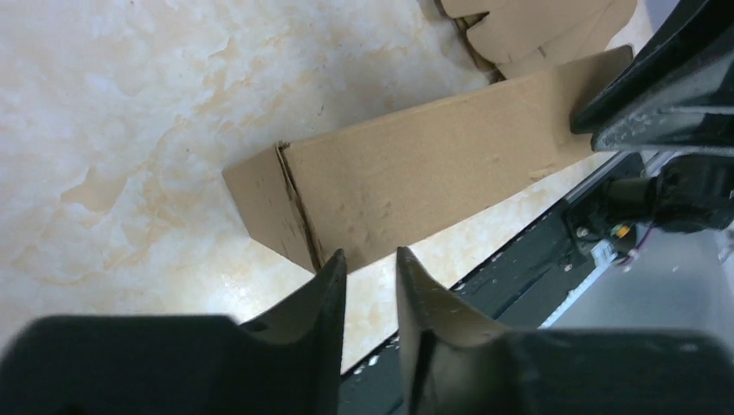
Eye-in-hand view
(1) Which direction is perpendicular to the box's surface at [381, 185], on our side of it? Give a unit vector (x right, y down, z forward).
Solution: (0.37, -0.03, -0.93)
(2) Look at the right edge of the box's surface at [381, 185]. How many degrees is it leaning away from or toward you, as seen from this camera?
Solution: away from me by 24°
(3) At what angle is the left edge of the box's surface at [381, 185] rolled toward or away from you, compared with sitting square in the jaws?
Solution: toward me by 23°
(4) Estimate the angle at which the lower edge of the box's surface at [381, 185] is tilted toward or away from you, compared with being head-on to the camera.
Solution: toward me by 5°
